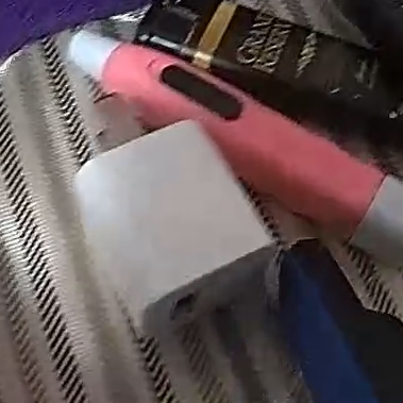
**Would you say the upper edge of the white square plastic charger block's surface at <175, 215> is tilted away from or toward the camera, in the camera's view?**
away from the camera

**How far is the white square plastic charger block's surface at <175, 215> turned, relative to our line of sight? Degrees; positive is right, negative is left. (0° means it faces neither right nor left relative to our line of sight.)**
2

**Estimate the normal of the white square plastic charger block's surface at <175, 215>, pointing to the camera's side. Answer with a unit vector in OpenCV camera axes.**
[0.06, -0.44, -0.90]

